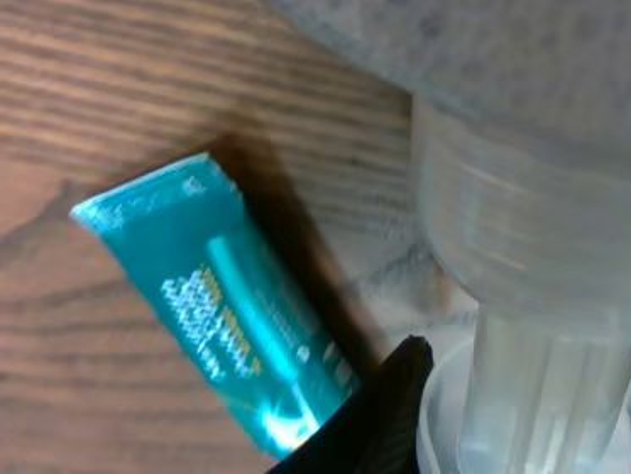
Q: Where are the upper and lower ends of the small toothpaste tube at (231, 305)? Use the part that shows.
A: (141, 175) and (318, 429)
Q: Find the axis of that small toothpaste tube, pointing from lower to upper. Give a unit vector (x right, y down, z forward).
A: (-0.50, -0.85, -0.17)
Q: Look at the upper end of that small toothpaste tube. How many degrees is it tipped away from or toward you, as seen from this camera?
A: Toward by 12°
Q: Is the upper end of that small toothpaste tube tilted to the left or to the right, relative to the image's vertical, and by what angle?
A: Left by 35°
